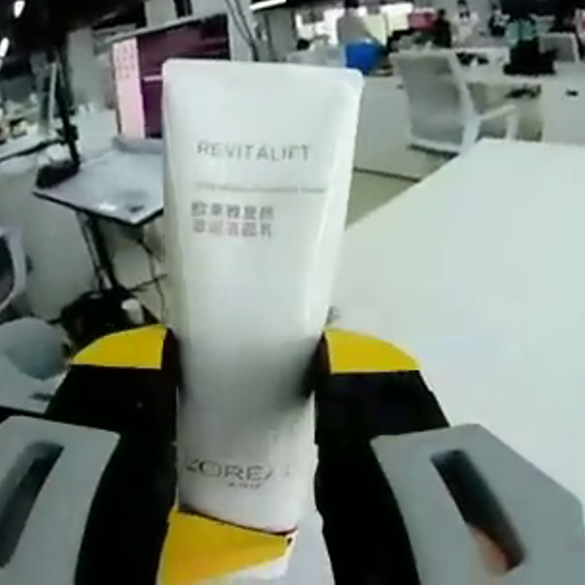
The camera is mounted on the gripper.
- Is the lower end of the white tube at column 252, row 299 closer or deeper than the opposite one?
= Deeper
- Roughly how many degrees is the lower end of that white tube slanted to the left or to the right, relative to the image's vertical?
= 2 degrees left
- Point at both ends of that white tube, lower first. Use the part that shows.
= column 242, row 529 and column 259, row 62
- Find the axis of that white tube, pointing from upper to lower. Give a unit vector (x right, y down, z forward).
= [-0.05, 0.94, 0.33]
